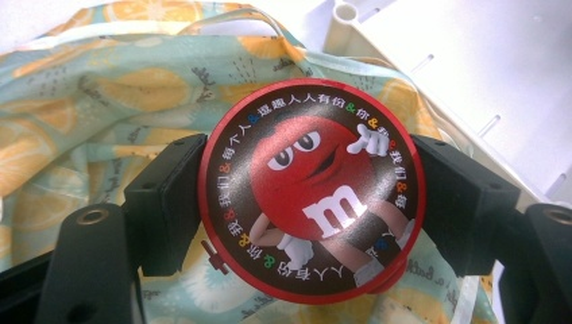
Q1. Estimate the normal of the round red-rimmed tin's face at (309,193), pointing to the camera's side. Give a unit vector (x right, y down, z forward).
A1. [-0.01, -0.19, -0.98]

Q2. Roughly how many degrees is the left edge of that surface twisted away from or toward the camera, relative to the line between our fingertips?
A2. 0°

